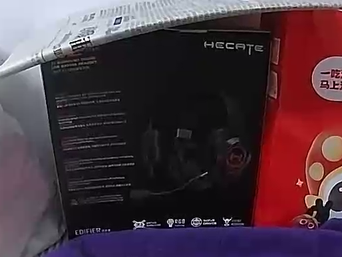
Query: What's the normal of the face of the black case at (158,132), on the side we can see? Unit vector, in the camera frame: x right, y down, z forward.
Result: x=0.10, y=0.30, z=-0.95
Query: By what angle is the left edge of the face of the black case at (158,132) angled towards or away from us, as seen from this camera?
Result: towards by 4°
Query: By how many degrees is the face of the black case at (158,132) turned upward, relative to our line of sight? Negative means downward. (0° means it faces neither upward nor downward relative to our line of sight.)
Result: -18
